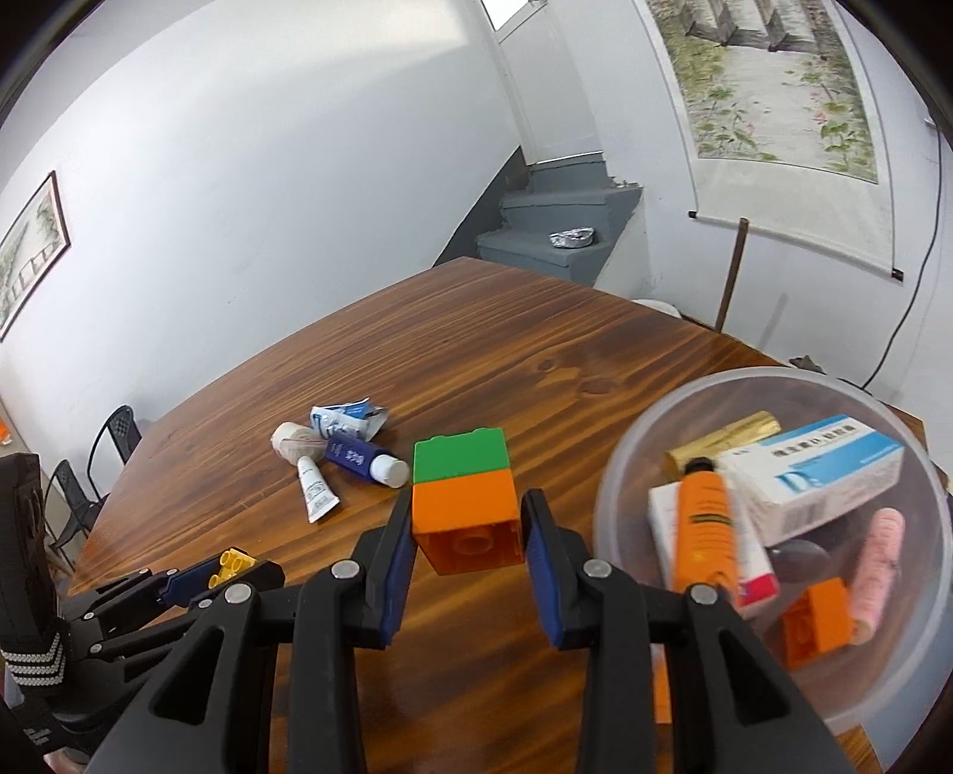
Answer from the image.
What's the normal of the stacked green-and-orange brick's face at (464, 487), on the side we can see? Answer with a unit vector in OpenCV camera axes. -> x=-0.17, y=-0.75, z=-0.64
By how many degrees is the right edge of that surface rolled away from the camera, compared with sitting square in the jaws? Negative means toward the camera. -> -10
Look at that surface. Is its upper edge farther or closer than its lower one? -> Farther
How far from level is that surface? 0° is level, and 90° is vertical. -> 10°
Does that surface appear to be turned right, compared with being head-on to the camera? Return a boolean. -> False
